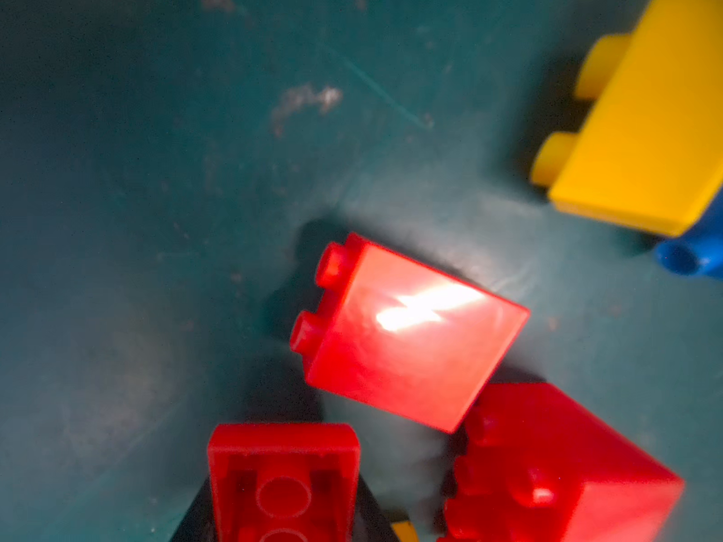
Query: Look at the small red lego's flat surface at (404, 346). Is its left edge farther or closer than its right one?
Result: Closer.
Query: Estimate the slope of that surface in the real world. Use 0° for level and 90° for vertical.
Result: 3°.
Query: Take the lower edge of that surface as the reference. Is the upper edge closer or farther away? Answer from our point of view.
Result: Closer.
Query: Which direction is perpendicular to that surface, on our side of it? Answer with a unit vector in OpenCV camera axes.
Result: x=0.25, y=0.32, z=-0.91
